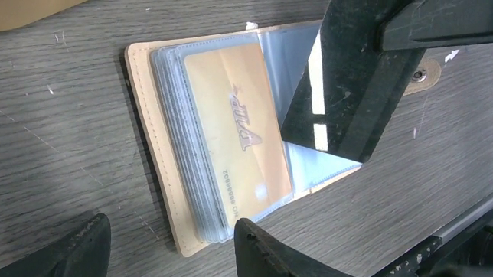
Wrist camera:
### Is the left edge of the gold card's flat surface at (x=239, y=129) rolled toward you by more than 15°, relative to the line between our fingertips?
Yes.

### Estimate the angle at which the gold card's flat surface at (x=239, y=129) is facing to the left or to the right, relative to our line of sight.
43° to the right.

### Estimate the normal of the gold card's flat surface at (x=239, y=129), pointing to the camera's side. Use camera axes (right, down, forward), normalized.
x=0.69, y=-0.10, z=-0.71

